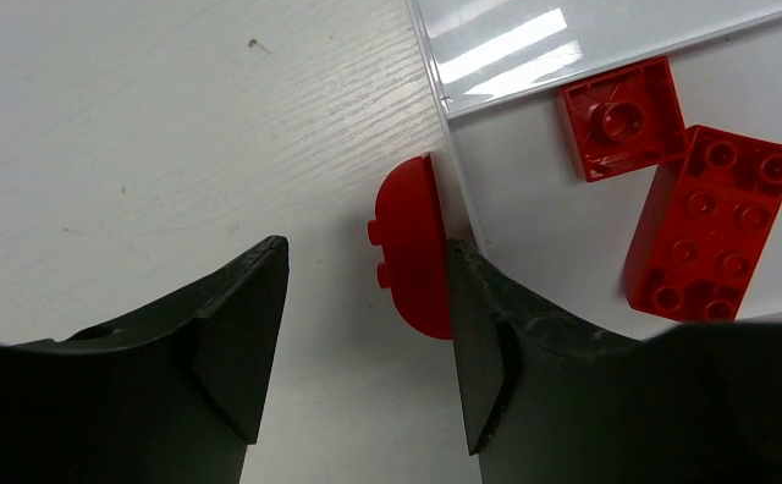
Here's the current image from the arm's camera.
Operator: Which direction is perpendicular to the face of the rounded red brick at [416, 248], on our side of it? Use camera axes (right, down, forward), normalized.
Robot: x=-0.16, y=0.23, z=-0.96
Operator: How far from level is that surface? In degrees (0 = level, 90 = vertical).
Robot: 1°
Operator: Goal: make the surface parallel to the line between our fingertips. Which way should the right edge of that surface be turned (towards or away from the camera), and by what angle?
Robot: turn it 10° away from the camera
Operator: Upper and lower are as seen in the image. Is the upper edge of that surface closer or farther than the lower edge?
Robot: closer
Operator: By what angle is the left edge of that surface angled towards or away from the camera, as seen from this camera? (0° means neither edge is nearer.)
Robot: 7° away from the camera
